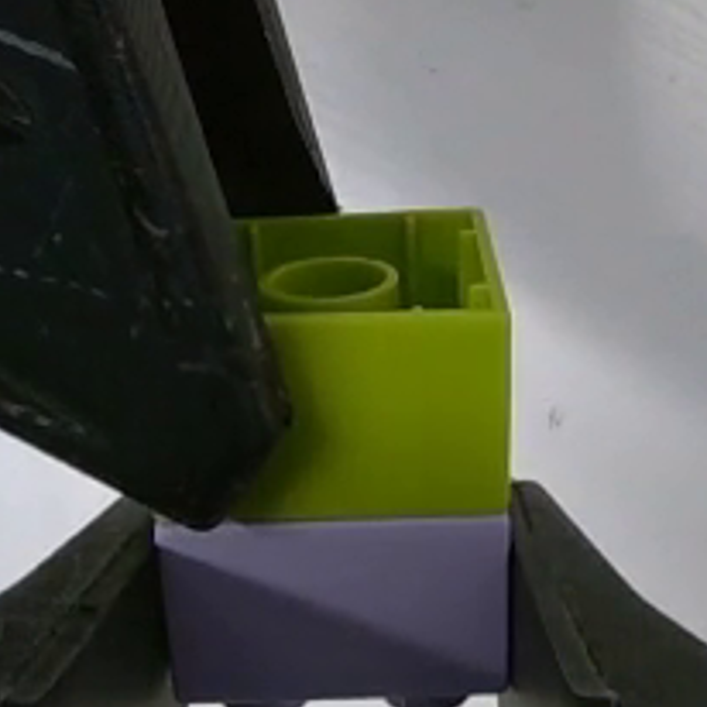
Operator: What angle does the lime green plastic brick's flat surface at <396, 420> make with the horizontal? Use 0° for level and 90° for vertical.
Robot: 18 degrees.
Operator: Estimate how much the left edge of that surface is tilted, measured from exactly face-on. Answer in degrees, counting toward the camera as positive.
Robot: 1
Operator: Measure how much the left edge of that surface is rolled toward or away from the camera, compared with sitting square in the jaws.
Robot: 2 degrees toward the camera.
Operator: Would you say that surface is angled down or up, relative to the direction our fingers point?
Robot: Up.
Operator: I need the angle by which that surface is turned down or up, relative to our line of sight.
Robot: 22 degrees down.
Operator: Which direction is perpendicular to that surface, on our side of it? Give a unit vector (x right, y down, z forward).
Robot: [-0.01, 0.34, -0.94]
